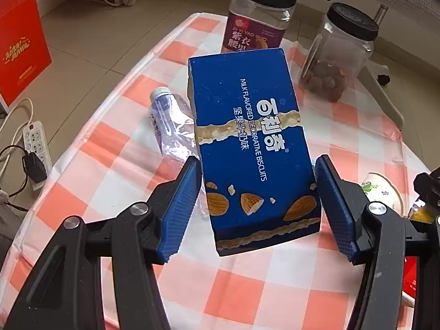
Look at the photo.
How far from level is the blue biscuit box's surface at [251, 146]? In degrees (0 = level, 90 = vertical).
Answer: 25°
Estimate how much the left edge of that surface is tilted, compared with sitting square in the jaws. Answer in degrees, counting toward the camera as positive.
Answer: 8
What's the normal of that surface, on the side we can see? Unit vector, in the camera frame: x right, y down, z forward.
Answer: [0.00, -0.07, -1.00]
